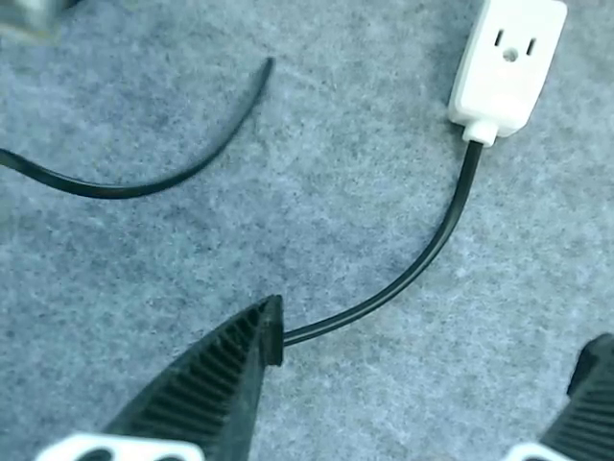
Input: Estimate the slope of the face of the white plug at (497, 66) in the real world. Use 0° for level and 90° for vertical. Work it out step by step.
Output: Normal (right, down, forward): x=-0.09, y=0.03, z=-1.00
Up: x=0.06, y=-0.17, z=-0.98
Result: 15 degrees
